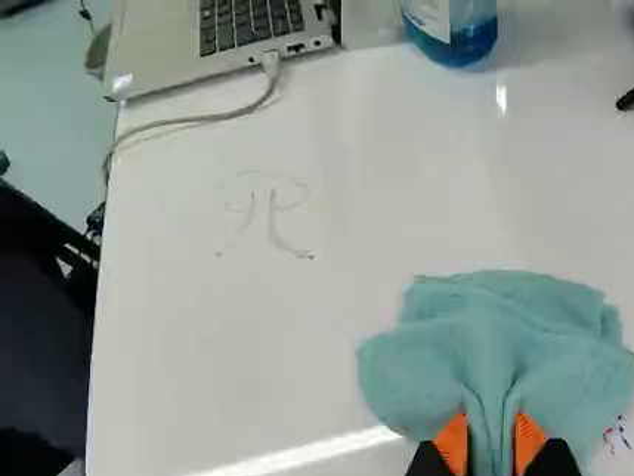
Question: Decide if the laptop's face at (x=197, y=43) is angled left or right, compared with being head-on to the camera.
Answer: Left.

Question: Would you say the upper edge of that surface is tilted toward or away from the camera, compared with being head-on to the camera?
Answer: Away from the camera.

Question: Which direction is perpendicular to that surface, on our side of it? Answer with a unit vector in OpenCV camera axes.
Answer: x=-0.38, y=-0.57, z=-0.73

